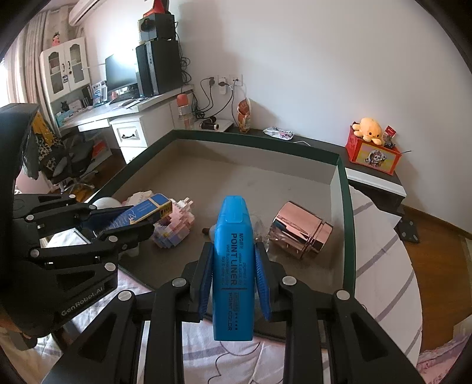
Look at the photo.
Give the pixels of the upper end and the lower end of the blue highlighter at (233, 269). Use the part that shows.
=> (235, 195) and (231, 340)
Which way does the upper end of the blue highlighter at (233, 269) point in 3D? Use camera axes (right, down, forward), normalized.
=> x=0.01, y=-0.79, z=0.61
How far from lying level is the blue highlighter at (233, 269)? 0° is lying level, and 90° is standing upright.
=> 10°
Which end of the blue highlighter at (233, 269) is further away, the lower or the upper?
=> upper
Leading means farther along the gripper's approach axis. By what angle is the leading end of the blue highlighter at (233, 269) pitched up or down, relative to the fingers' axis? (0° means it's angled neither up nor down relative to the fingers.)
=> up by 41°
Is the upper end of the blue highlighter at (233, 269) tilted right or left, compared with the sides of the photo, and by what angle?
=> right by 2°
